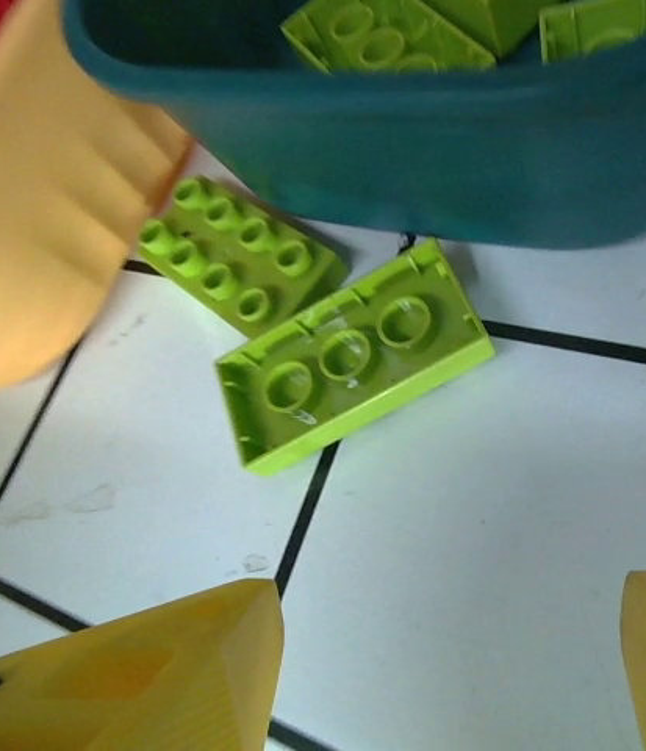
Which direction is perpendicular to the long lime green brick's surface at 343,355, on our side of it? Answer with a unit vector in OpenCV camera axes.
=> x=-0.45, y=-0.32, z=-0.83
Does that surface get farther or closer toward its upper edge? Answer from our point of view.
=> farther
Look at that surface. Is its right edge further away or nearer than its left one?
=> nearer
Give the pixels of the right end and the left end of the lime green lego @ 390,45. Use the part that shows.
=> 496,52 and 282,38
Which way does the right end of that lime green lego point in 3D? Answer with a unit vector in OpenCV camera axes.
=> x=0.77, y=0.28, z=-0.57
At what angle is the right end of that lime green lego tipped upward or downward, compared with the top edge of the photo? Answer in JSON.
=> {"direction": "down", "degrees": 4}
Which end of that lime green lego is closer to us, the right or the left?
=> the right end
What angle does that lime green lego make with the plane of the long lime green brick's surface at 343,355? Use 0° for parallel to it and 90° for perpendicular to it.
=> 2 degrees
